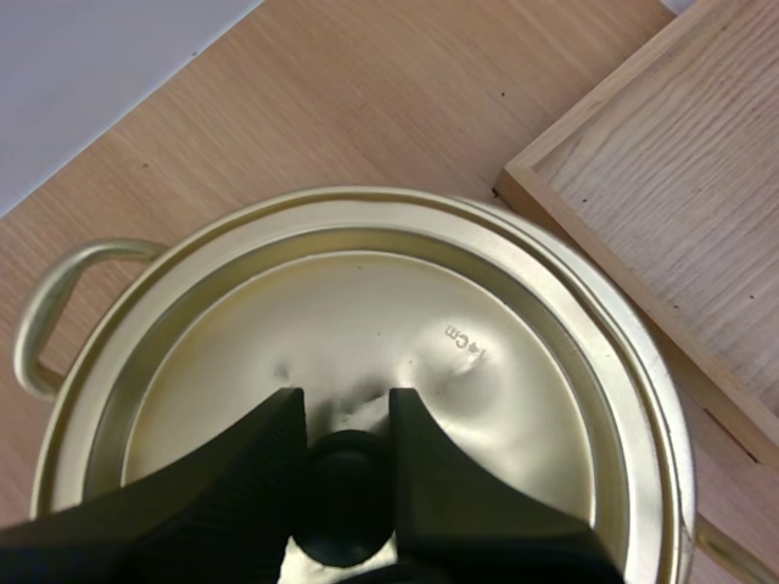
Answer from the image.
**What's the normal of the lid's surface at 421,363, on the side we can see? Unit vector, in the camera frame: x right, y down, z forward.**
x=-0.06, y=-0.13, z=-0.99

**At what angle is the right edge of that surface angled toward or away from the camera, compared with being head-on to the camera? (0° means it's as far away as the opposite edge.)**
0 degrees

